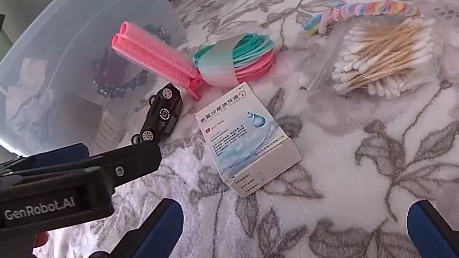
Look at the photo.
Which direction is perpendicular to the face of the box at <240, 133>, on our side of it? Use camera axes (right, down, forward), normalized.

x=-0.48, y=-0.58, z=-0.66

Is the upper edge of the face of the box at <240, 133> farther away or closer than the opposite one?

Farther away

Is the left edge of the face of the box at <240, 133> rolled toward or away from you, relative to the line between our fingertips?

Away from me

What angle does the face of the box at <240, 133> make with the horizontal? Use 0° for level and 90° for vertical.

2 degrees

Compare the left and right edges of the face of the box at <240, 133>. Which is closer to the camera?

The right edge

